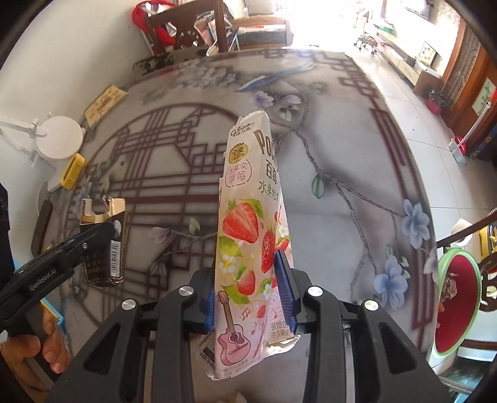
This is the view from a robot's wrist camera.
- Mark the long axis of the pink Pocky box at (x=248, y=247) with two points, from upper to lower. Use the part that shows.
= (x=256, y=110) and (x=239, y=381)
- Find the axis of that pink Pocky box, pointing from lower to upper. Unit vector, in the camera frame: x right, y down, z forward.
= [0.06, -0.95, 0.29]
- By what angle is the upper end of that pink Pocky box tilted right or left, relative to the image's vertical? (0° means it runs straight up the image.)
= 4° right.
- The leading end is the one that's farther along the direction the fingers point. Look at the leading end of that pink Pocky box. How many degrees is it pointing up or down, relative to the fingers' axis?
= 61° up.
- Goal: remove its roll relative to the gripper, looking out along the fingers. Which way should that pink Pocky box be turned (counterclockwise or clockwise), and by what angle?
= Turn it 4° counterclockwise.
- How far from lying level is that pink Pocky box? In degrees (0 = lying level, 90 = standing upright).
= 6°.
